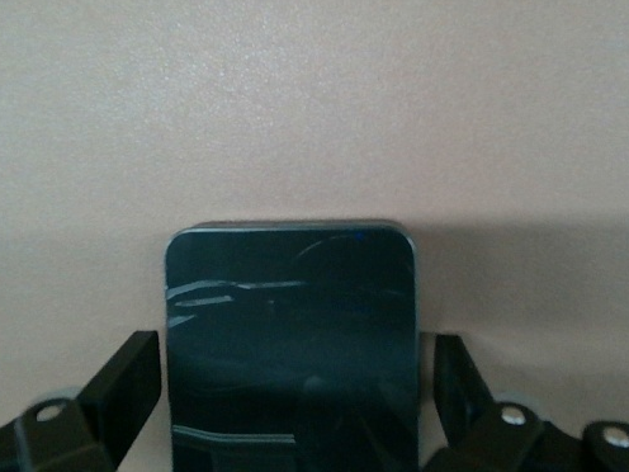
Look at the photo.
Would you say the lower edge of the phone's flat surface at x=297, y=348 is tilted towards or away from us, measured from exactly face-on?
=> Away from us
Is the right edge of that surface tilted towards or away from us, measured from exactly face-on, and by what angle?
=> 7° towards us
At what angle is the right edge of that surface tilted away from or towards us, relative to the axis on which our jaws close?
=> 3° towards us
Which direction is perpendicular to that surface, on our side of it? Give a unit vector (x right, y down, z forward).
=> [-0.09, 0.13, -0.99]
